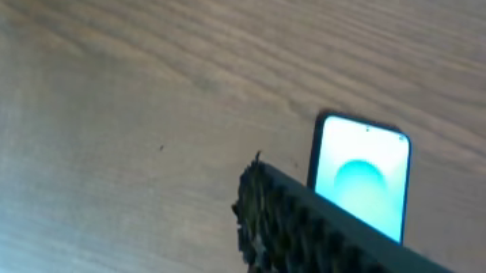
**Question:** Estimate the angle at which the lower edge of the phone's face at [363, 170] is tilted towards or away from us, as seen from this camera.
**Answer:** 6 degrees away from us

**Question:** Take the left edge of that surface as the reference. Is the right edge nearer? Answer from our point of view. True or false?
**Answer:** false

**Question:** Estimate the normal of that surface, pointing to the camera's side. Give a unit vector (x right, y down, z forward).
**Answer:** (0.46, 0.05, -0.89)

